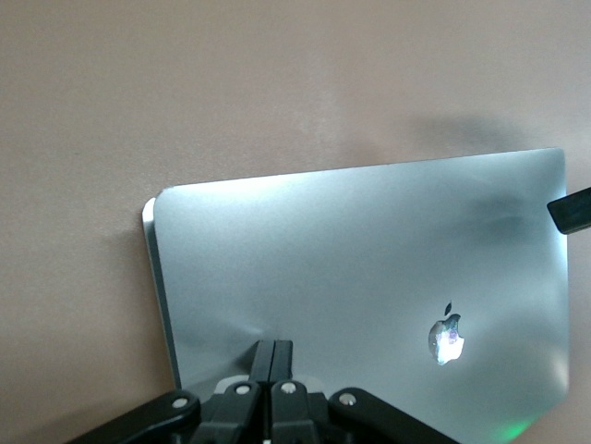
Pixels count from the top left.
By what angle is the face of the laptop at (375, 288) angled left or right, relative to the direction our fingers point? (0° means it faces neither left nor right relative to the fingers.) 27 degrees right
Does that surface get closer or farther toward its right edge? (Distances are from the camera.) farther
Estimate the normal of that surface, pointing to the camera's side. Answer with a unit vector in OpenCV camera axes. (0.44, 0.02, -0.90)
